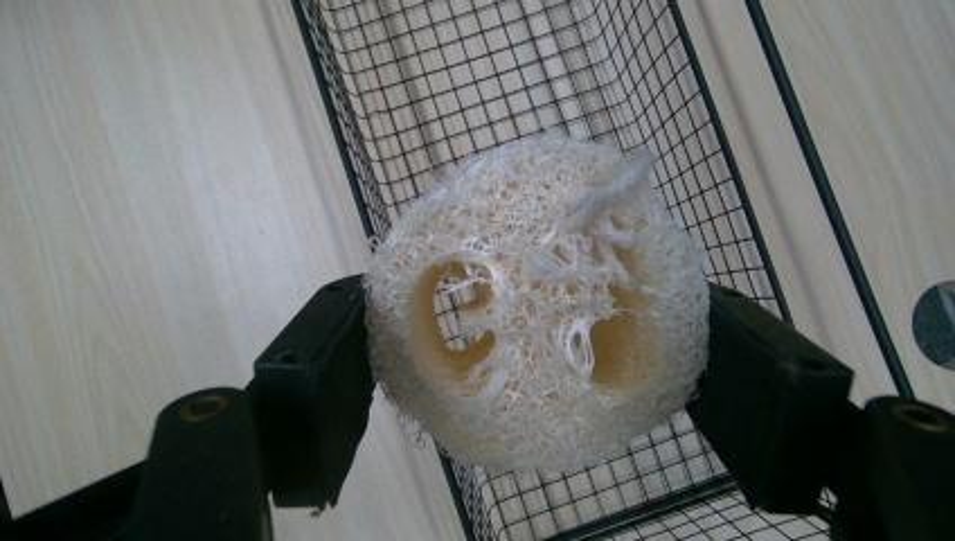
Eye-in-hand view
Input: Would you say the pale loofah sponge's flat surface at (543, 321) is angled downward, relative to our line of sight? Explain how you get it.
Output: Normal (right, down, forward): x=-0.05, y=0.13, z=-0.99
Result: Yes.
